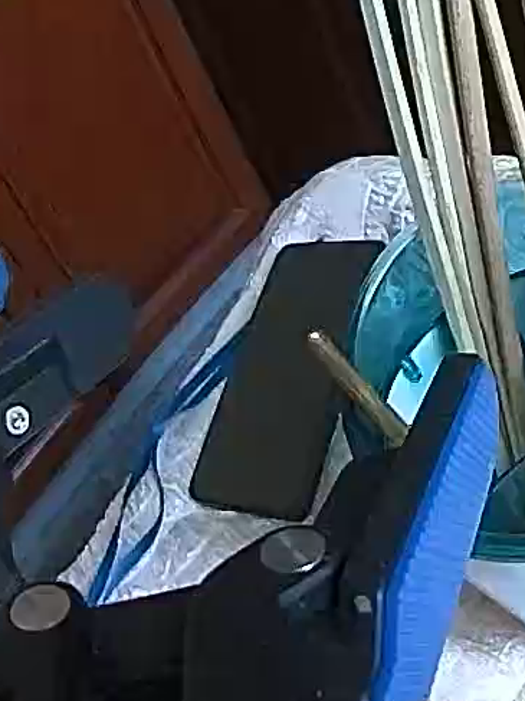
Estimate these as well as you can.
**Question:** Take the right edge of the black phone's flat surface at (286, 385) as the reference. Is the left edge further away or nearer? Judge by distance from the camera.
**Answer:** Further away

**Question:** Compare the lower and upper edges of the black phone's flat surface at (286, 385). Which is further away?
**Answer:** Upper

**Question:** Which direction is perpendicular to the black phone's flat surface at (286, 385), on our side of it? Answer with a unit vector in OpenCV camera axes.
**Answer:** x=-0.58, y=-0.50, z=-0.65

